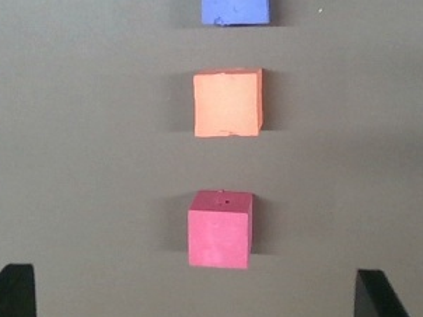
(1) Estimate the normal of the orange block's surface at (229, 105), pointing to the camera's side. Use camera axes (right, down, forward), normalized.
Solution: [-0.14, 0.23, -0.96]
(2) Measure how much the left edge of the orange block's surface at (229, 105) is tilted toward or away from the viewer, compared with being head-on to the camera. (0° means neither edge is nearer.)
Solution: away by 6°
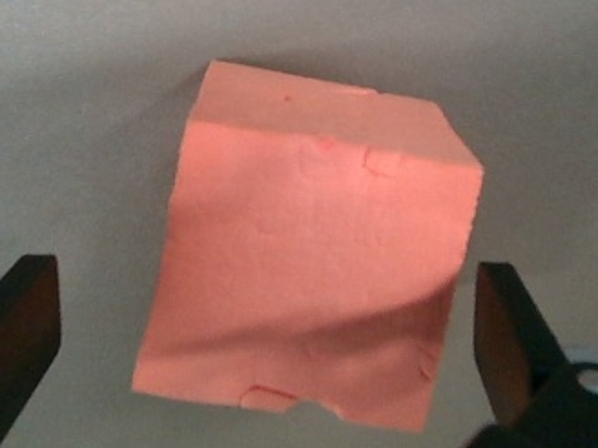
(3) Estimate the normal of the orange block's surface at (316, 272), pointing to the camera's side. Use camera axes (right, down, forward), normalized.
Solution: [0.01, 0.36, -0.93]
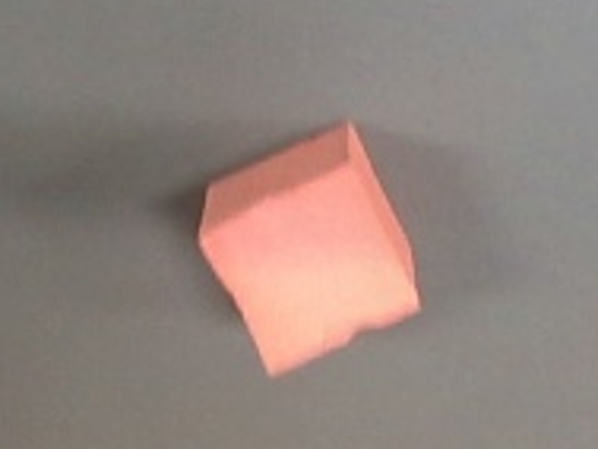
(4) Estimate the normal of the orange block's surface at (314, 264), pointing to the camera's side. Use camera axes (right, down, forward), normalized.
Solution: [0.00, 0.31, -0.95]
